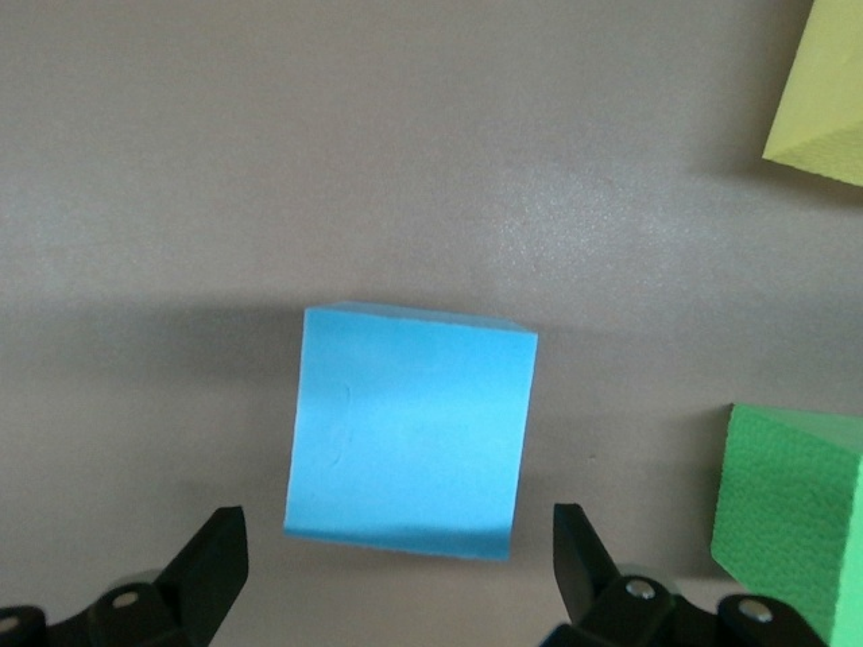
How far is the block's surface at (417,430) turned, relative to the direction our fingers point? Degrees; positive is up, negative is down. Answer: 1
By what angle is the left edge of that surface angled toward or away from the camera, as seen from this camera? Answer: 0 deg.
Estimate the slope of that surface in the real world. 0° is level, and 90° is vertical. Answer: 2 deg.
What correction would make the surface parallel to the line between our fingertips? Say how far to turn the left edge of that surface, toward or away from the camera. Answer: Turn it away from the camera by 1 deg.
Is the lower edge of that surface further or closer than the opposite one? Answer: Further.
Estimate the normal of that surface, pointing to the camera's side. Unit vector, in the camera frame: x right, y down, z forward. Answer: x=0.02, y=0.10, z=-1.00
